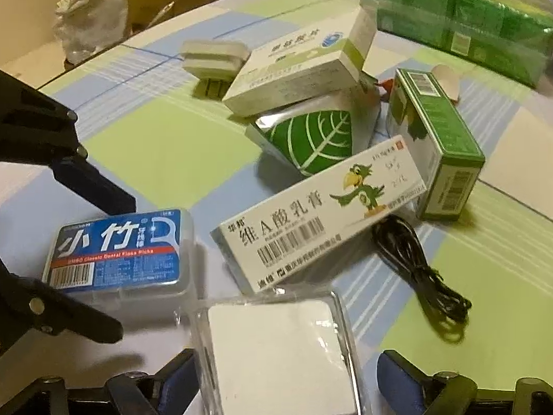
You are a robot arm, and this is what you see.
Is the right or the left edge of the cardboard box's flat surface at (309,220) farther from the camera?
right
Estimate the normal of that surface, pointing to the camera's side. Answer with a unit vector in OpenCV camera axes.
(0.31, -0.18, -0.93)
